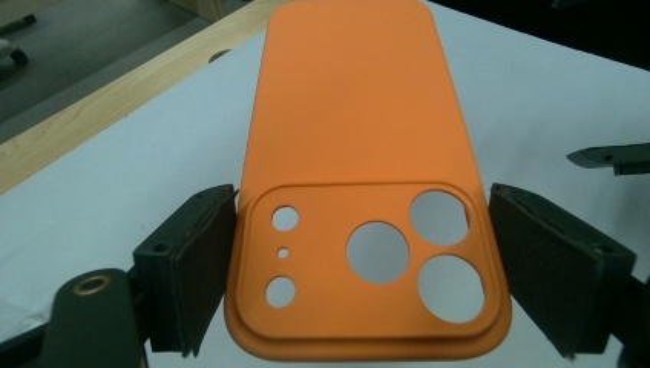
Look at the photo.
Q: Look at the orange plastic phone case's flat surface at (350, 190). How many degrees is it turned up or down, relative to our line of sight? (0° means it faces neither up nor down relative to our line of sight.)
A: up by 28°
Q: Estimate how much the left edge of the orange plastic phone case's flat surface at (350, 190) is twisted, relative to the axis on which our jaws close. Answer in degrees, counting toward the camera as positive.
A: -3
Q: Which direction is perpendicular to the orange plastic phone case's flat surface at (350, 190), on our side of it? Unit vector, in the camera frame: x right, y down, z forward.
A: x=-0.05, y=-0.48, z=-0.87
